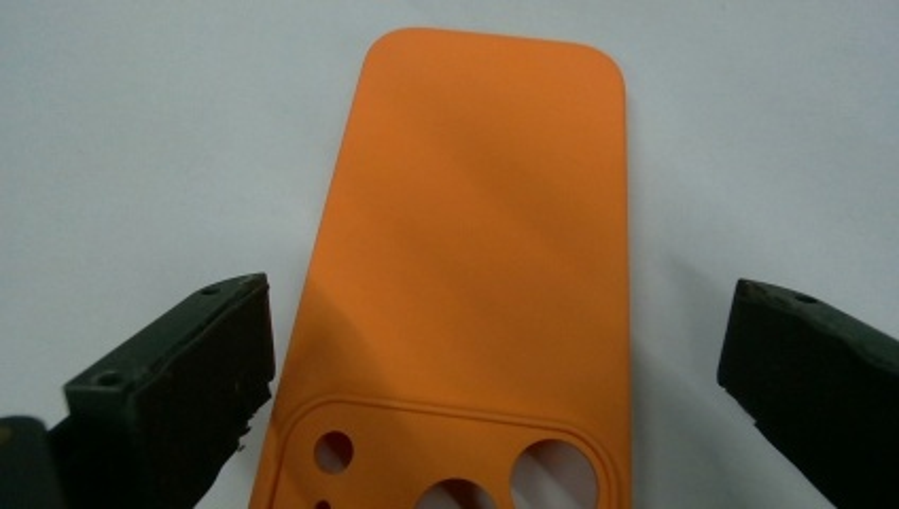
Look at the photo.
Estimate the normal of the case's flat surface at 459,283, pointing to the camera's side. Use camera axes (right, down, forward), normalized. x=0.00, y=-0.38, z=-0.93
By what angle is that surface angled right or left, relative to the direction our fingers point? 1 degree left
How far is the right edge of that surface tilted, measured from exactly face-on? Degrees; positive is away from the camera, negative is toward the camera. 1
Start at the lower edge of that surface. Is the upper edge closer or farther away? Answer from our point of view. farther away
